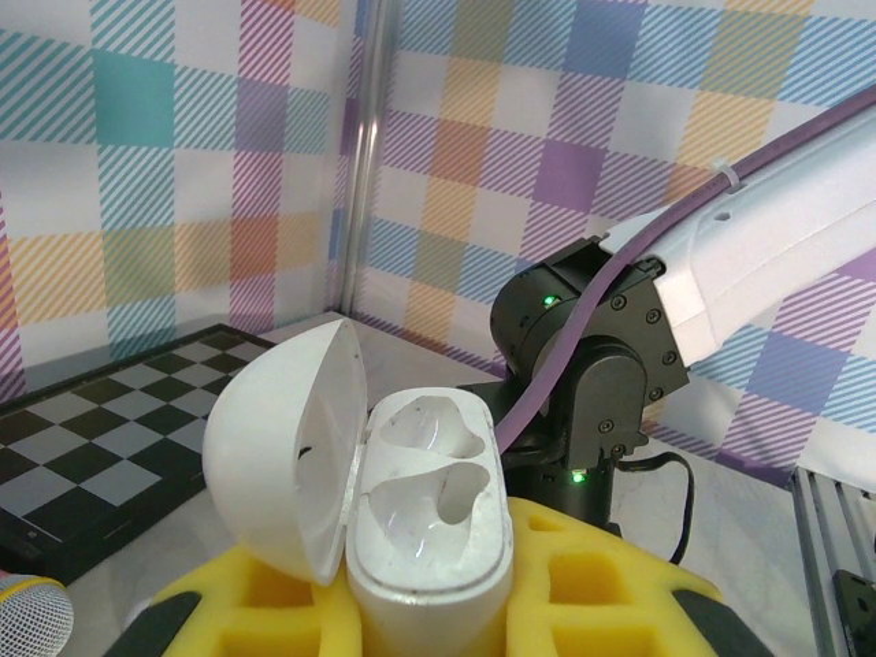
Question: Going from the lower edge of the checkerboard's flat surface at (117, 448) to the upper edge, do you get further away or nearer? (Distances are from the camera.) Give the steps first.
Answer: Normal (right, down, forward): [0.18, -0.92, -0.36]
Result: Further away.

